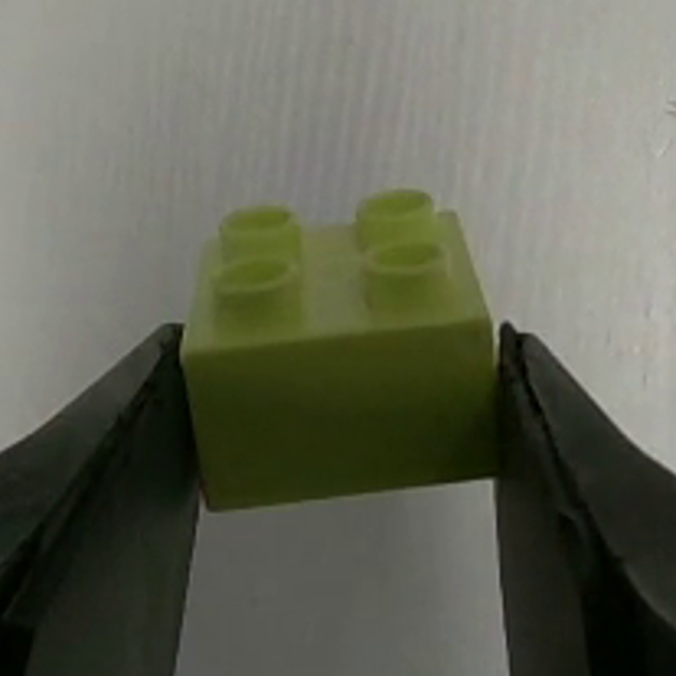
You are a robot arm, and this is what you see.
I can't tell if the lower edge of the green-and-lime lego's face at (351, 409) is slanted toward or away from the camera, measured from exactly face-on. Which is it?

away

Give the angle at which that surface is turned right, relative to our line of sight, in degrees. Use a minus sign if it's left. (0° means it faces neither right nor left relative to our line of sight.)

3

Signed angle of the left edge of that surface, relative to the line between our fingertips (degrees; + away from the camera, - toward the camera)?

-5

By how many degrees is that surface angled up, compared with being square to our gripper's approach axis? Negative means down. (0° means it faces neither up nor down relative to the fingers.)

29

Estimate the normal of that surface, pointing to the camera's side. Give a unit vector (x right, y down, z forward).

[0.03, 0.46, -0.89]

